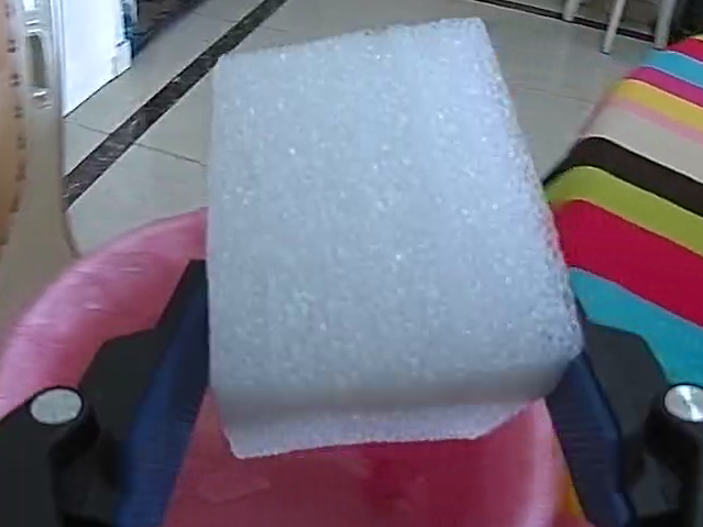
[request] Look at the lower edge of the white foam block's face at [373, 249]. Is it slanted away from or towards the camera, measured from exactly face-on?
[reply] towards the camera
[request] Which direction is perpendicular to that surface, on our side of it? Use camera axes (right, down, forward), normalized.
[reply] [-0.08, -0.45, -0.89]
